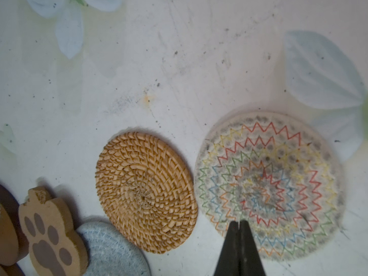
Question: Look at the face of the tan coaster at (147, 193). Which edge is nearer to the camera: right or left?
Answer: right

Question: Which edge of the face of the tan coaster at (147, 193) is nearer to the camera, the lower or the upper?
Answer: upper

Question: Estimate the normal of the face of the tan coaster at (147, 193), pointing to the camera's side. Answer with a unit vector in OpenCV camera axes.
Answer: [-0.54, 0.21, -0.82]

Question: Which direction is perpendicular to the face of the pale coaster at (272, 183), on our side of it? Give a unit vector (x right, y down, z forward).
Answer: [-0.53, 0.22, -0.82]

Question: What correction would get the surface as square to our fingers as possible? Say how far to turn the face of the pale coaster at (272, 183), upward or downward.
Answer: turn it down by 15 degrees

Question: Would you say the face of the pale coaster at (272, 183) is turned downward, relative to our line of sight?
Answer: yep

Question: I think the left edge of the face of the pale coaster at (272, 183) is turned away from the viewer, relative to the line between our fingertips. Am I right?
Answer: yep

